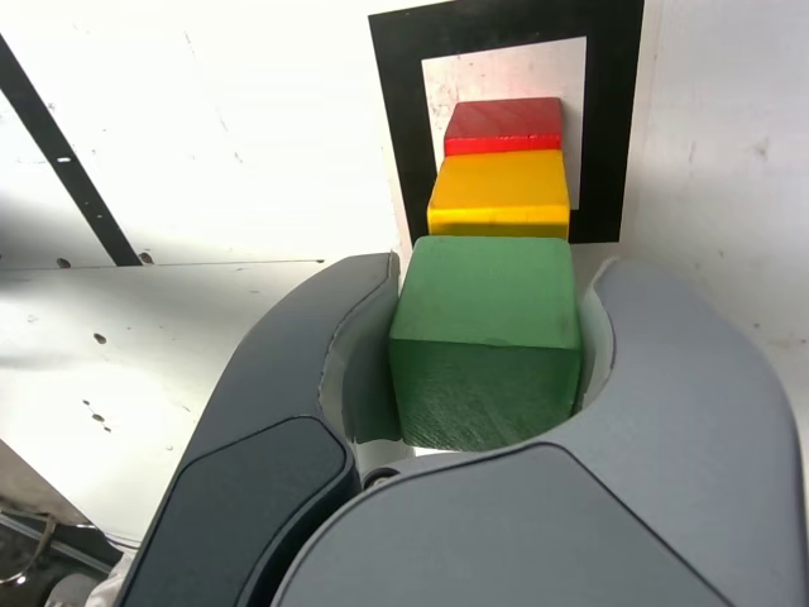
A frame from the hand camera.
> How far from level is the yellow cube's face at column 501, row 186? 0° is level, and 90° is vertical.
90°
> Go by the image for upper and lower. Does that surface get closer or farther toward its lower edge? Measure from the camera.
closer
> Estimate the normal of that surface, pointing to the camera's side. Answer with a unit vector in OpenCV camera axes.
(-0.12, -0.77, -0.62)
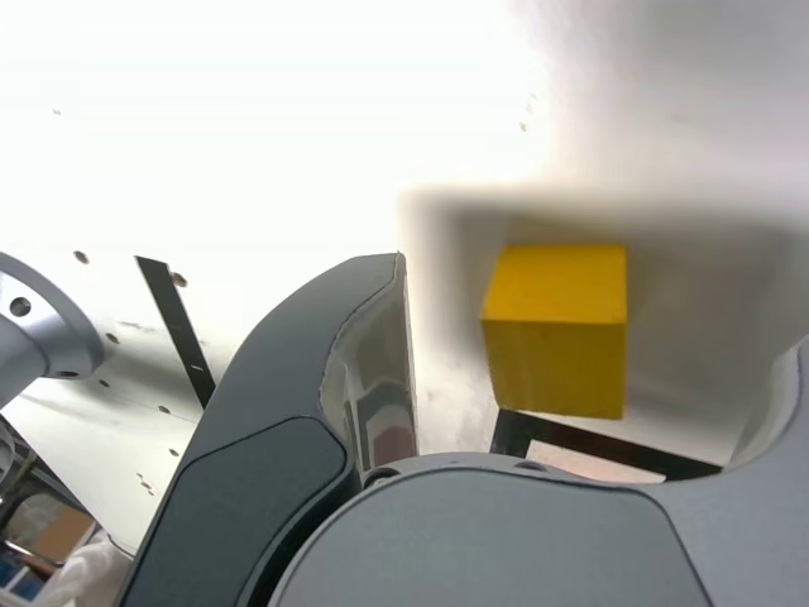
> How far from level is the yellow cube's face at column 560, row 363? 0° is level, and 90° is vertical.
2°
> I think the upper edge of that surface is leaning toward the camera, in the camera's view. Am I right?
yes
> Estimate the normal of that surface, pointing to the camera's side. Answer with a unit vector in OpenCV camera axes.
(-0.31, 0.61, -0.73)
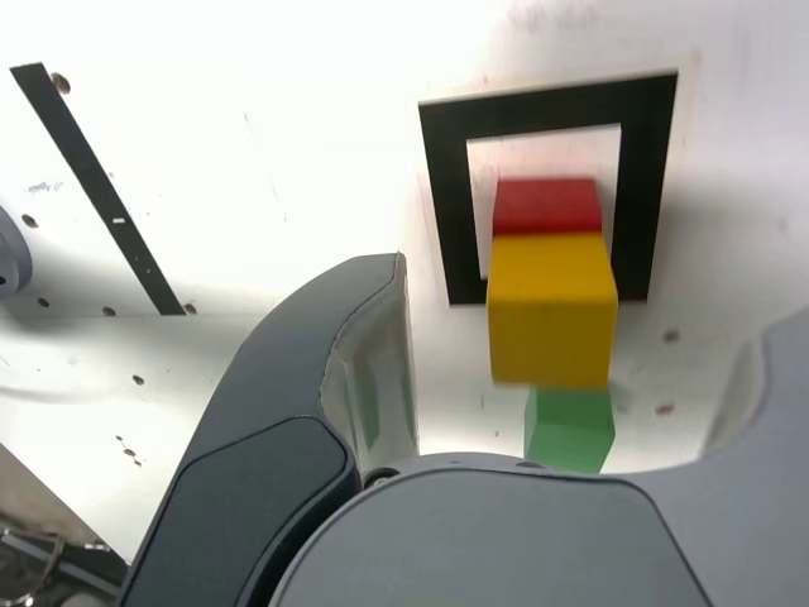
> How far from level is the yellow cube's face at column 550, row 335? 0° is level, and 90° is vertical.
4°
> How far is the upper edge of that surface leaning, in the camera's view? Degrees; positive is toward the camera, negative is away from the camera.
37
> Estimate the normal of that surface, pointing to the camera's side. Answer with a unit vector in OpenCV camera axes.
(-0.22, 0.55, -0.80)
